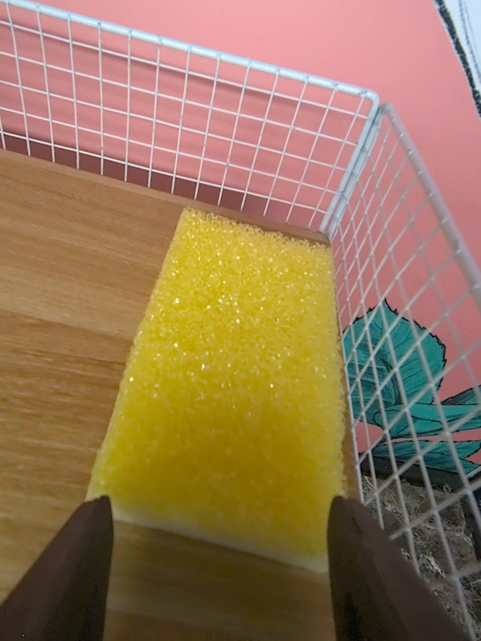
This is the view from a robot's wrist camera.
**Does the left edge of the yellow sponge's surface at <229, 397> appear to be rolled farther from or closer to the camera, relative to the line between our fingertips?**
closer to the camera

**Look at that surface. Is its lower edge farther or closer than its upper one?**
closer

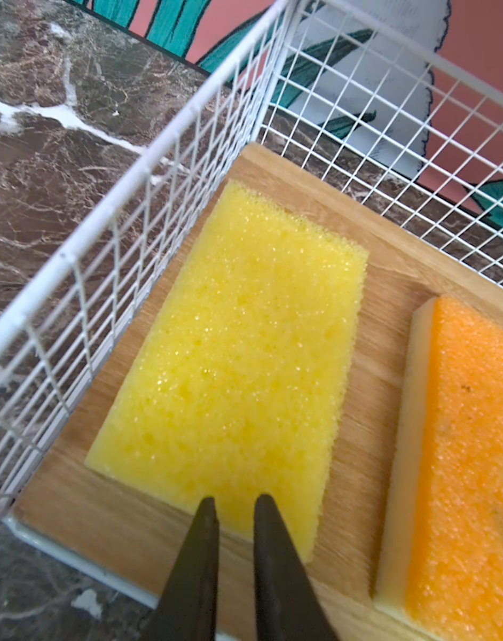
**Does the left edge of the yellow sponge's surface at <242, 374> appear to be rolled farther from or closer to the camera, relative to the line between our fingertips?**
closer to the camera

